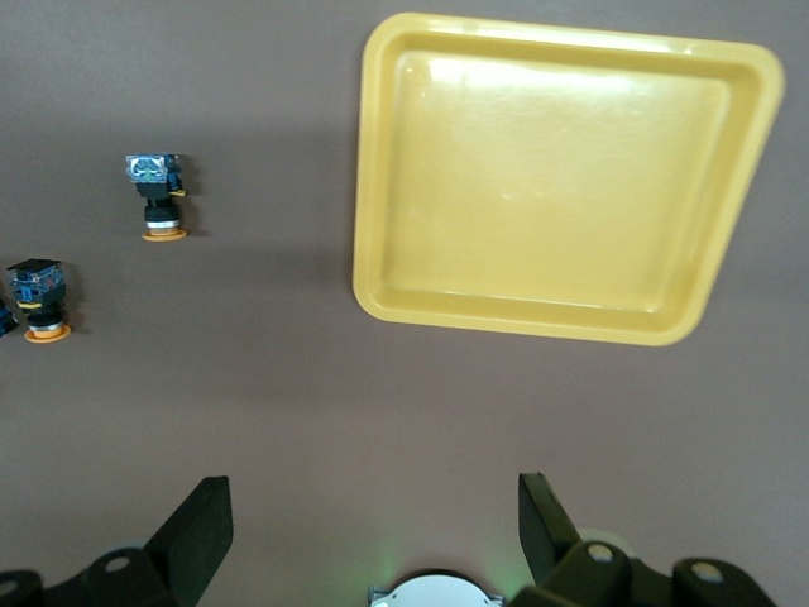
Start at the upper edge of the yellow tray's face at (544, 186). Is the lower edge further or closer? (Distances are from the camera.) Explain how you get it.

Normal (right, down, forward): x=-0.05, y=0.40, z=-0.92
Result: further

